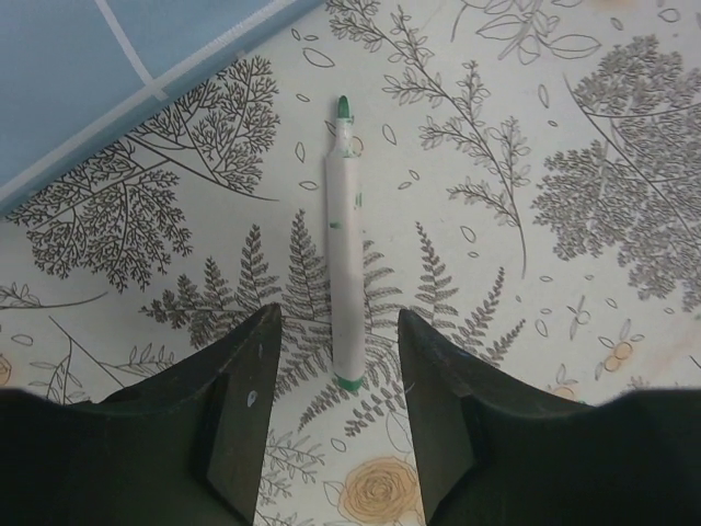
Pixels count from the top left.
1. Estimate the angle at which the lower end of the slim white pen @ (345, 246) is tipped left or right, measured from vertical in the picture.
2 degrees right
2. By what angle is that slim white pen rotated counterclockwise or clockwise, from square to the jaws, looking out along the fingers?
2 degrees counterclockwise
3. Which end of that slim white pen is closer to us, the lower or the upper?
upper
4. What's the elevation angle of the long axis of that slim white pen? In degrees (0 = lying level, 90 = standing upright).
2 degrees
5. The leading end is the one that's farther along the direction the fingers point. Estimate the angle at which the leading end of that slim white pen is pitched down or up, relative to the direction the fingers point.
58 degrees up
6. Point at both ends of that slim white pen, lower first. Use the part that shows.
(349, 390) and (340, 97)
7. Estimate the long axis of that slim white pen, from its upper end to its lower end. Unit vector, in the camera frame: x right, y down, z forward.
(0.03, 0.95, 0.31)
